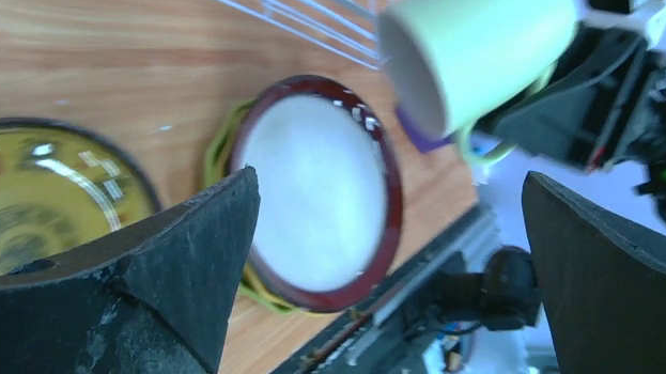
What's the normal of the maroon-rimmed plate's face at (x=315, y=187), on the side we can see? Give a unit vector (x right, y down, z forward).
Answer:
x=0.70, y=-0.12, z=-0.70
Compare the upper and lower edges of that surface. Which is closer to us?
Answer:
the lower edge
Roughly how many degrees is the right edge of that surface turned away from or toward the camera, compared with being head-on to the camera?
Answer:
43° away from the camera
